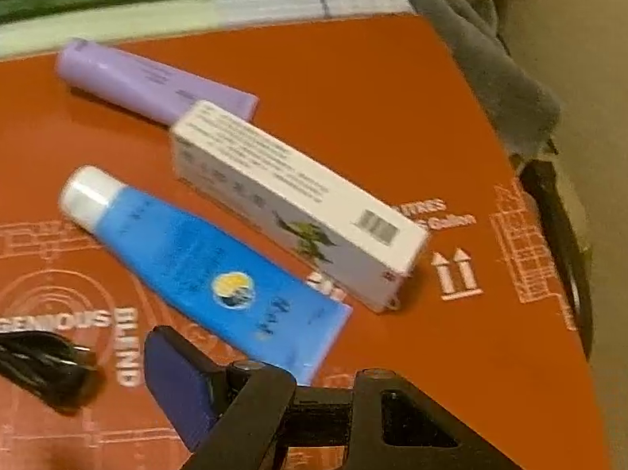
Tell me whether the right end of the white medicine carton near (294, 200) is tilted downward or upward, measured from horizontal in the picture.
downward
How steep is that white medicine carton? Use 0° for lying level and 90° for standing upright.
0 degrees
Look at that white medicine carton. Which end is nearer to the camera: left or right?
the right end
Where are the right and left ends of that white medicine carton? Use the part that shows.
(408, 280) and (174, 123)
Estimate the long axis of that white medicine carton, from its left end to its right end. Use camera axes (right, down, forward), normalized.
[0.82, 0.55, -0.15]
